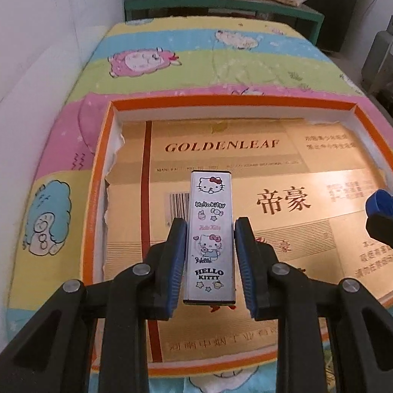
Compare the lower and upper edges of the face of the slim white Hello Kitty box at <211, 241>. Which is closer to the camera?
Lower
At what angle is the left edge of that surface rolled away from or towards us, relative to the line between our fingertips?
Towards by 5 degrees
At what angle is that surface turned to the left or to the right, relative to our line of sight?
Right by 6 degrees
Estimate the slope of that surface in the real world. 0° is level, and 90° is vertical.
3 degrees
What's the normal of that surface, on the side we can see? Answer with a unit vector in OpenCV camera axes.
x=0.04, y=-0.48, z=-0.87
